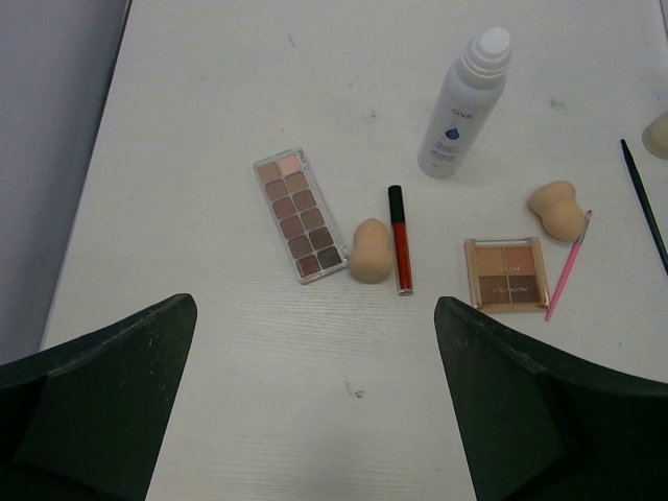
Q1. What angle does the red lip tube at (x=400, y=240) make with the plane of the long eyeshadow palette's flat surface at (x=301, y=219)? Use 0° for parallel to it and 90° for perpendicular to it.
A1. 2 degrees

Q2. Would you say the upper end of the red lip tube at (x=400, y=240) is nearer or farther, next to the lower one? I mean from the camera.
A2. farther

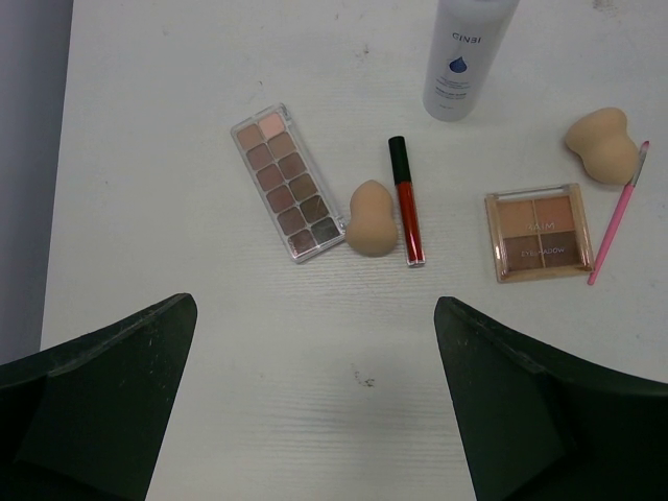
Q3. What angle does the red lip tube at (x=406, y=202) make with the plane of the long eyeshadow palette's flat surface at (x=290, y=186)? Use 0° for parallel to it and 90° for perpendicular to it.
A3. 2 degrees

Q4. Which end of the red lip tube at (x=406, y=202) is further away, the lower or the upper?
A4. upper

